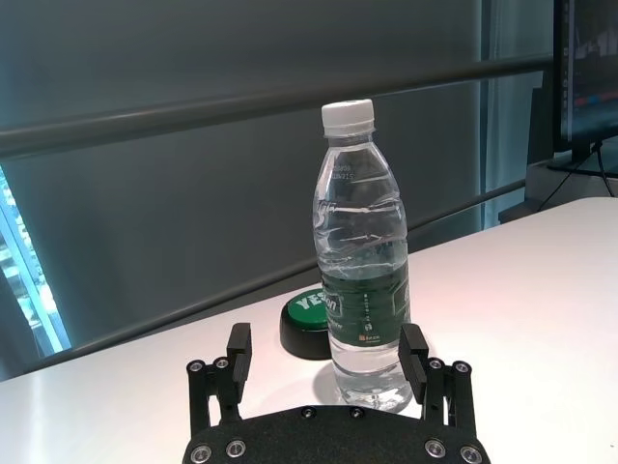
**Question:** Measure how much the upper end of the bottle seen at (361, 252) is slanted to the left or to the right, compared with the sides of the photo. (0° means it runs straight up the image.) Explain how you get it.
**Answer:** Ends: upper (352, 100); lower (370, 411)
Result: Left by 3°

